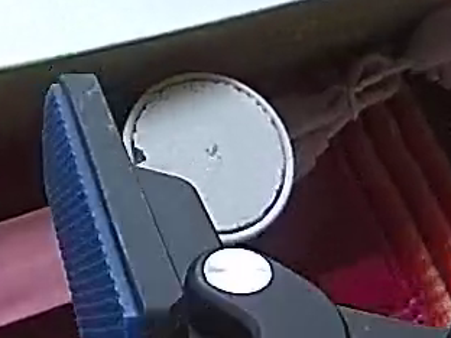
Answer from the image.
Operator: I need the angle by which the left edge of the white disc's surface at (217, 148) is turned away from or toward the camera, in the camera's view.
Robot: Toward by 25 degrees
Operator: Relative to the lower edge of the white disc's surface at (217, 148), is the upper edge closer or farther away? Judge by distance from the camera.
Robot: Farther away
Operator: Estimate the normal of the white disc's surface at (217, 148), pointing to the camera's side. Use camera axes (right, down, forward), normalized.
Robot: x=0.39, y=-0.38, z=-0.84
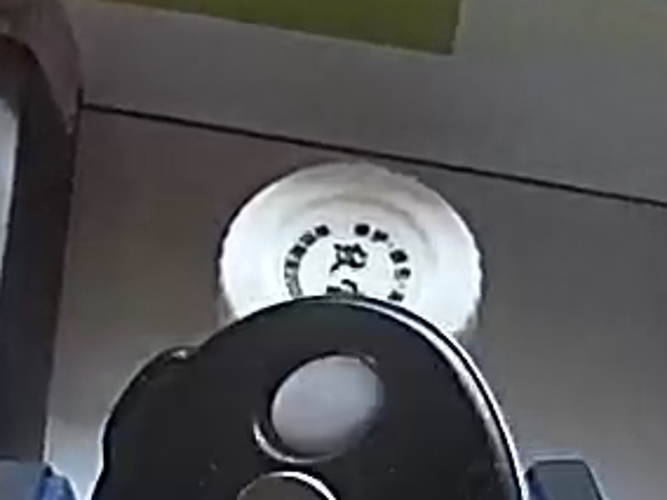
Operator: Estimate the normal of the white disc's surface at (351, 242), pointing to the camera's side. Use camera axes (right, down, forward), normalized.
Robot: x=0.03, y=-0.56, z=-0.83
